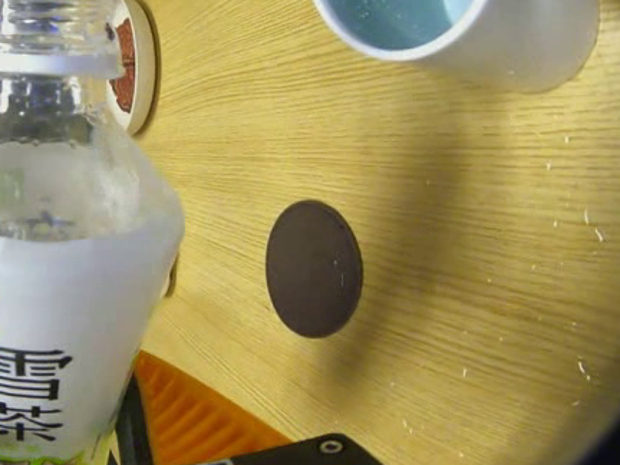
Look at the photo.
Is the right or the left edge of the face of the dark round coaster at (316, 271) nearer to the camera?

right

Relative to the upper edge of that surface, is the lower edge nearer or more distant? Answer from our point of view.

more distant

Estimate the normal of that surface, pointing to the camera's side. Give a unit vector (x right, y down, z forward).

x=-0.75, y=0.09, z=-0.66

